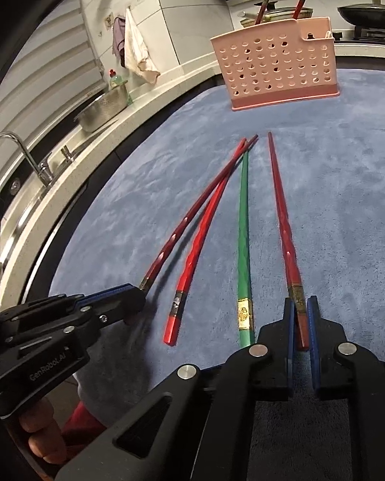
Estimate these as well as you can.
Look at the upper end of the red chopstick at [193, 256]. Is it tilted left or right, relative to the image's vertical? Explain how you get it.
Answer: Ends: upper [228, 171]; lower [168, 344]
Result: Right.
